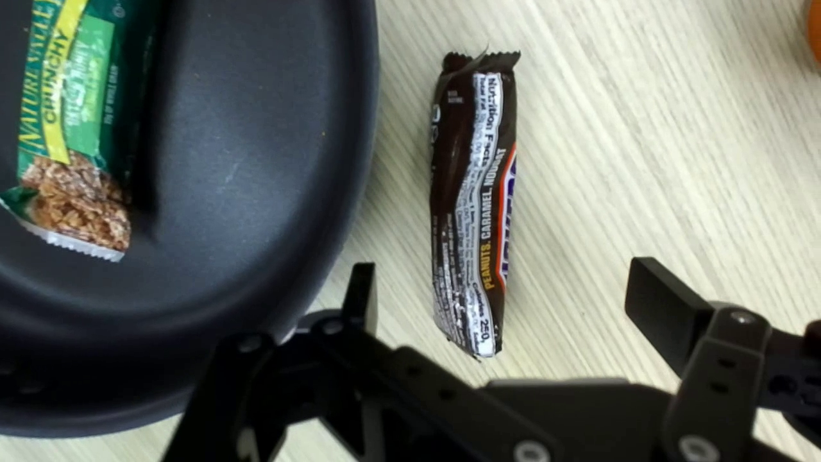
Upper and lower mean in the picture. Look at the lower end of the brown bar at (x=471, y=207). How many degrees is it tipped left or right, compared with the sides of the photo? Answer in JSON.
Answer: {"direction": "left", "degrees": 2}
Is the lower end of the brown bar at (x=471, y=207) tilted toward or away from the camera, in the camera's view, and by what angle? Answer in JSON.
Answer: {"direction": "away", "degrees": 10}
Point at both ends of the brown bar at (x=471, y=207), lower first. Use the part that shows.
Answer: (x=467, y=357) and (x=476, y=52)
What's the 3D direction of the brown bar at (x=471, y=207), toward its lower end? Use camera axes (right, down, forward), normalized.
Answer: [0.00, 0.98, 0.21]
